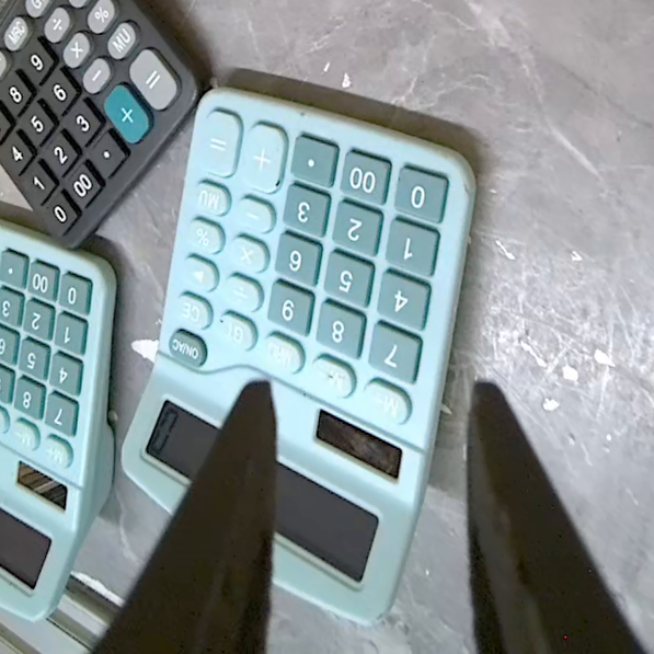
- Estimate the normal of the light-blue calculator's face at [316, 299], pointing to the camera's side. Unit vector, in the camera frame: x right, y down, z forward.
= [-0.48, 0.24, -0.84]
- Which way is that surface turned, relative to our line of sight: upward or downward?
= Downward.
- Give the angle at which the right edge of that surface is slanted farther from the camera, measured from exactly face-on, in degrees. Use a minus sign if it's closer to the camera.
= -30
